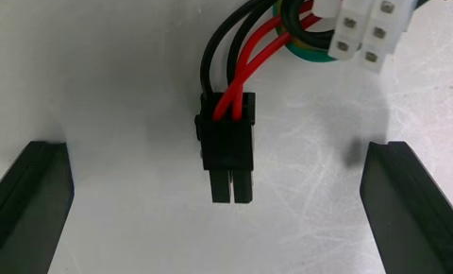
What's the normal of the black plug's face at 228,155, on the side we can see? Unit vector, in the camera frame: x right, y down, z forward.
x=-0.01, y=0.63, z=-0.77
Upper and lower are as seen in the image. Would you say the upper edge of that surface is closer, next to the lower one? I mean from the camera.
Yes.
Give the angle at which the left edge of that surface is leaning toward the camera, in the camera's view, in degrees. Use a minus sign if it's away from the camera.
0
